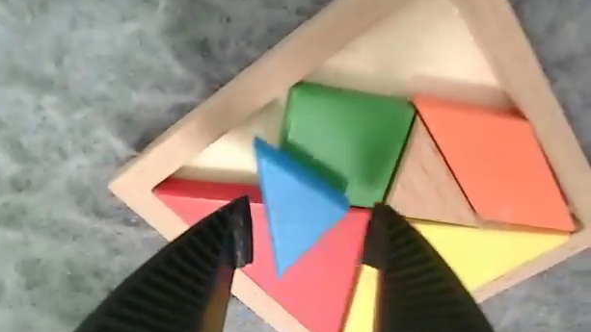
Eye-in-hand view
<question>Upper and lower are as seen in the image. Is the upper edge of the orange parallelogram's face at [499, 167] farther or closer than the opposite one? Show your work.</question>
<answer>Normal (right, down, forward): [0.00, 0.55, -0.84]
Result: Closer.</answer>
